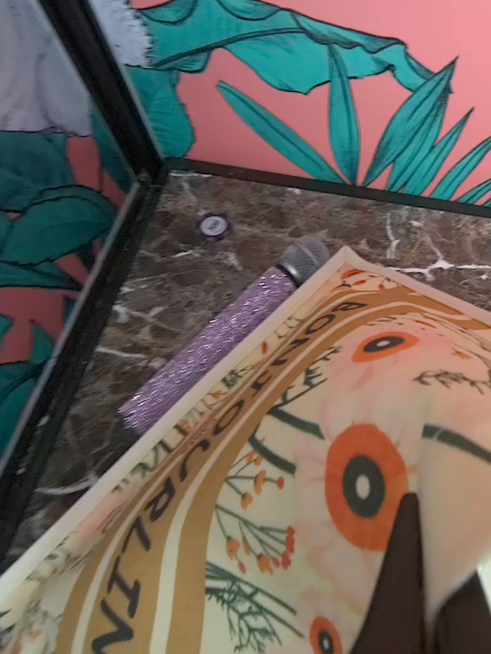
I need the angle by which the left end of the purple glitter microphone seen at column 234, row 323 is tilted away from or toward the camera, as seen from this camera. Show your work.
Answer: Ends: left column 126, row 424; right column 321, row 241
Axis, right to left (right, down, forward): [-0.71, 0.69, -0.12]
Result: toward by 7 degrees
